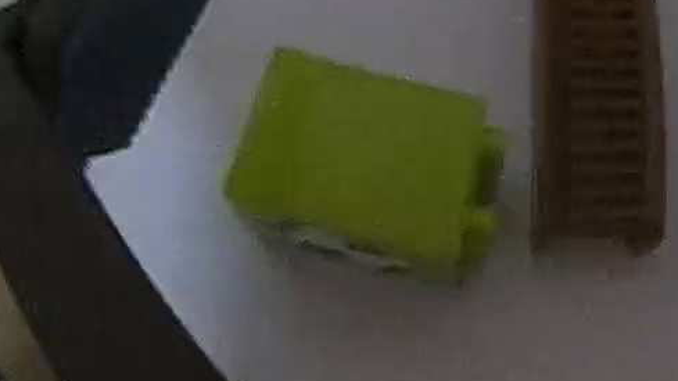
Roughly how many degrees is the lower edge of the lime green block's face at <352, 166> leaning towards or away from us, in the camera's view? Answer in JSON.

{"direction": "towards", "degrees": 19}

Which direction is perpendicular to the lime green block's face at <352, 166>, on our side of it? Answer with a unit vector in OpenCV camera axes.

x=-0.10, y=-0.29, z=-0.95

